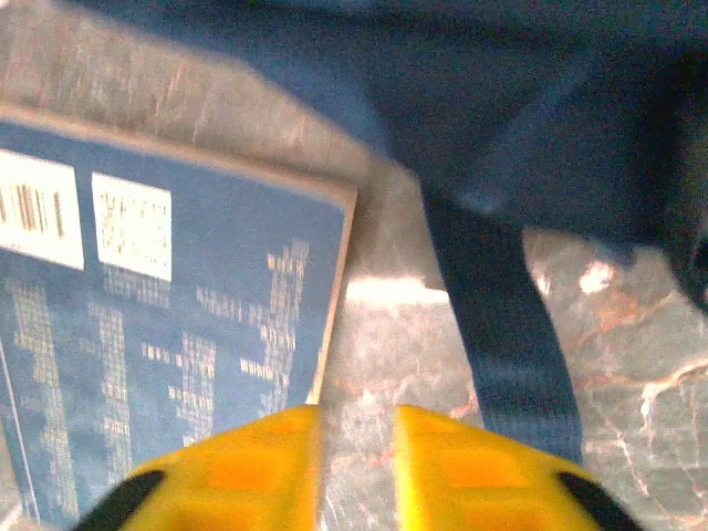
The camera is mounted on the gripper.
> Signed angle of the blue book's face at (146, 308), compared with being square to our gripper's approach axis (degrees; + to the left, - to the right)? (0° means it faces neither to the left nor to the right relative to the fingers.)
12
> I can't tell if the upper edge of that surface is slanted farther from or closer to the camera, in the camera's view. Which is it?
Closer to the camera.
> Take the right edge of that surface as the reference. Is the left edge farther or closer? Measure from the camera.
Farther.
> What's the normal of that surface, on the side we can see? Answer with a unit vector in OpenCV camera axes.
[-0.21, 0.37, -0.90]
